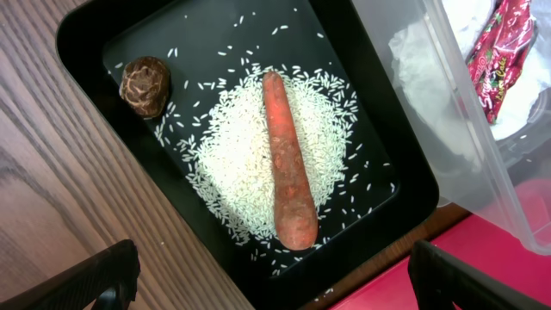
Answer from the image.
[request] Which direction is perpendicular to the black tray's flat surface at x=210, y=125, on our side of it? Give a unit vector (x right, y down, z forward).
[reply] (0.18, 0.17, -0.97)
